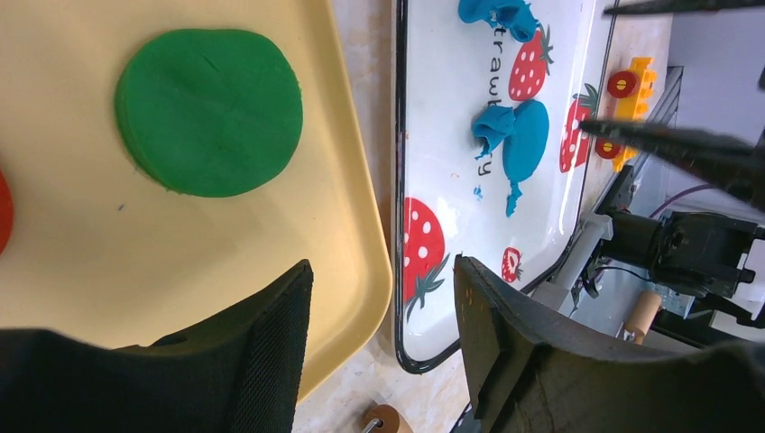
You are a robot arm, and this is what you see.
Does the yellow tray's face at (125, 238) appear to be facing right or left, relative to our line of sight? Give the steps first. Normal (right, down, forward): x=0.68, y=0.27, z=-0.68
Result: Right
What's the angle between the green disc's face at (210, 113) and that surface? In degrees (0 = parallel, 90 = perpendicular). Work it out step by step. Normal (right, down, forward): x=0.70, y=0.26, z=-0.66
Other normal: x=0.68, y=0.27, z=-0.68
Result: 2 degrees
